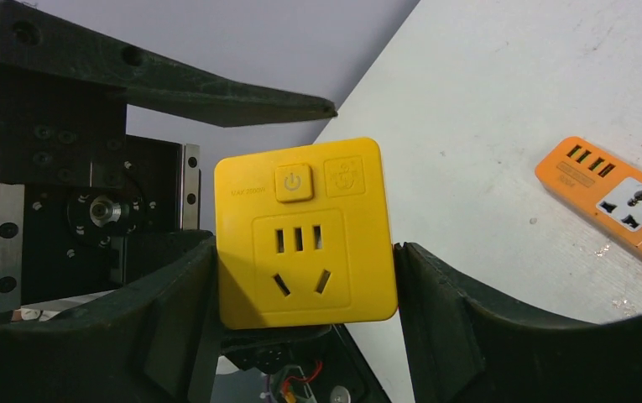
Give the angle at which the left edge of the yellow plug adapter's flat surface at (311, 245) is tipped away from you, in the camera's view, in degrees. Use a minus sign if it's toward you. 11
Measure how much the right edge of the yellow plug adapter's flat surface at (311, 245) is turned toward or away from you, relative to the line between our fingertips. toward by 10°
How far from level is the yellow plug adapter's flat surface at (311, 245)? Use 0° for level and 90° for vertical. 36°
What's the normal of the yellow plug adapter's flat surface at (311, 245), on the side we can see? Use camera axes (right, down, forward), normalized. [-0.17, -0.13, -0.98]
